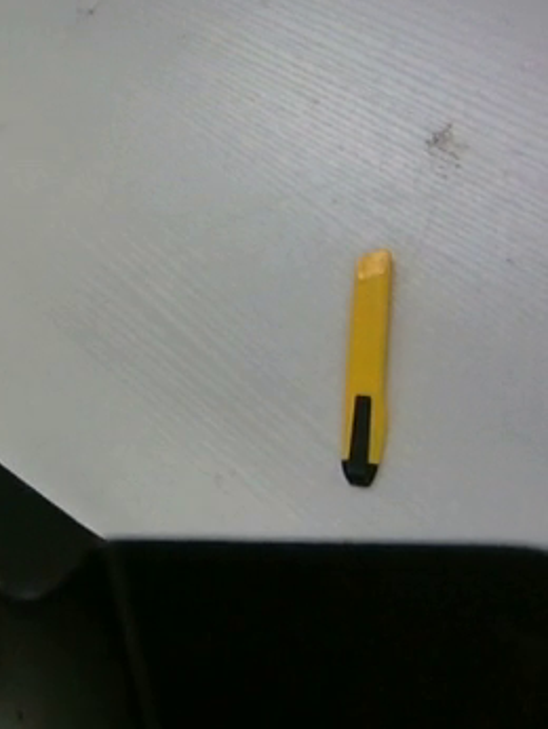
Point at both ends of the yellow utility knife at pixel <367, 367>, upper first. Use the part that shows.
<374, 249> and <359, 486>
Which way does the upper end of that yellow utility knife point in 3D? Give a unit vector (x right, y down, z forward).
x=0.08, y=-1.00, z=0.04
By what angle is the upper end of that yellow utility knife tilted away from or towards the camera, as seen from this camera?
3° away.
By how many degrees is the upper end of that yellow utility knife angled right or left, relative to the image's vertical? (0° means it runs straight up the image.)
4° right.
